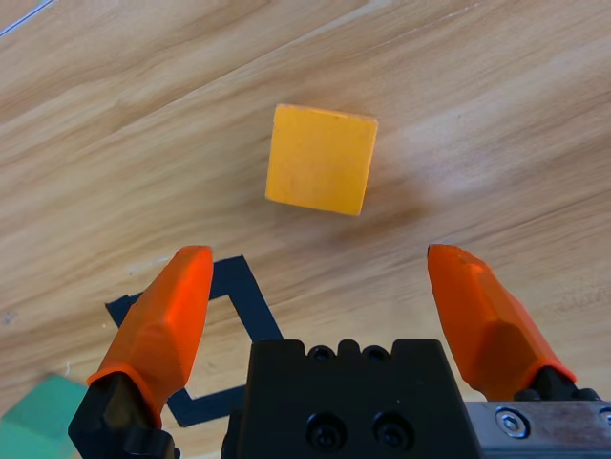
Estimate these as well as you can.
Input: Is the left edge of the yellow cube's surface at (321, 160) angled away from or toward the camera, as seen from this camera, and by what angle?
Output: Away from the camera by 6°
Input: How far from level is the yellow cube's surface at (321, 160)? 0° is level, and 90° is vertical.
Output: 1°
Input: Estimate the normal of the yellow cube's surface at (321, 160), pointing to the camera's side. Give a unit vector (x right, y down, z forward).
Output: [-0.15, 0.29, -0.94]
